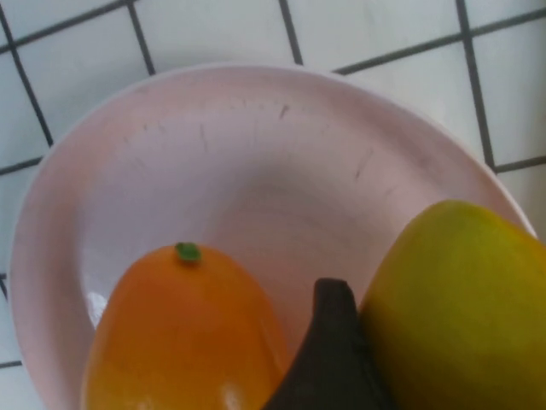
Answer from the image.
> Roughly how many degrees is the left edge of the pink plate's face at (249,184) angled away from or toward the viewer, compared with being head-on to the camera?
16° away
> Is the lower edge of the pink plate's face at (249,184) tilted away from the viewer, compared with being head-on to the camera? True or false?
True
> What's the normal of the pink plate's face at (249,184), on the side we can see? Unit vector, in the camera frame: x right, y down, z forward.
x=-0.23, y=0.31, z=-0.92
